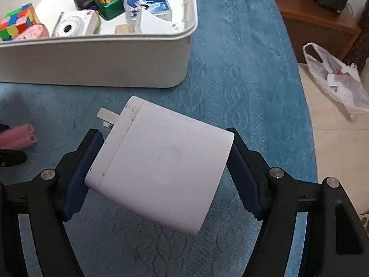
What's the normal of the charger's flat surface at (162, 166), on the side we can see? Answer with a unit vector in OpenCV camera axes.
(0.08, -0.27, -0.96)
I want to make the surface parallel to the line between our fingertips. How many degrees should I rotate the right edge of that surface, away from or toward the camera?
Turn it 1° away from the camera
